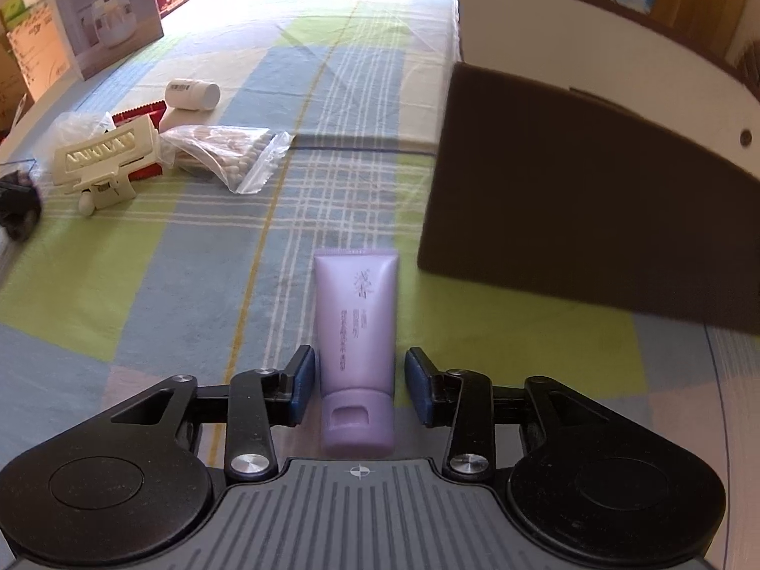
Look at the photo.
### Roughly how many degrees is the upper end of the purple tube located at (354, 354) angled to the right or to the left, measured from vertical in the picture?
left by 1 degree

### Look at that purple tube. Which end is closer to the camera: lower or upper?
lower

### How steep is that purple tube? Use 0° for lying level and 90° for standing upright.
11 degrees

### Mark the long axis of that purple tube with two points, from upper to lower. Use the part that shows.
(352, 248) and (355, 458)

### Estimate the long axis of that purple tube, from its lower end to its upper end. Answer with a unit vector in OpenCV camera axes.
(-0.04, -0.95, 0.31)

